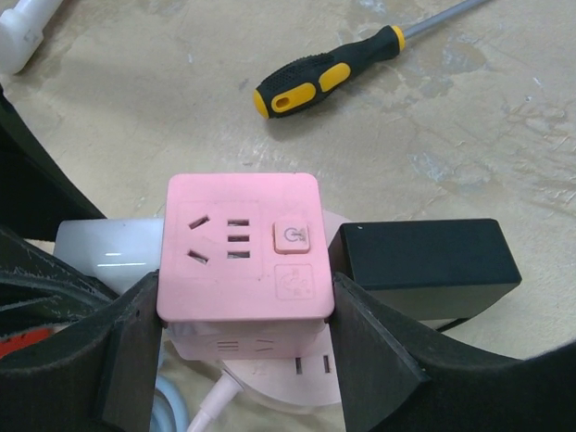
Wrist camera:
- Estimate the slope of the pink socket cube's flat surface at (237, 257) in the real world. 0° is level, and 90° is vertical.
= 20 degrees
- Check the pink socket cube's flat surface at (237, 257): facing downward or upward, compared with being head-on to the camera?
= up
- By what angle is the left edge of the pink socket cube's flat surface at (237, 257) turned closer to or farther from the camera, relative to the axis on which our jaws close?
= closer by 1 degree
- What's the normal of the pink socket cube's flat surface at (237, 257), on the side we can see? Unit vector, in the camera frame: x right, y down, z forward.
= (0.08, -0.51, -0.85)
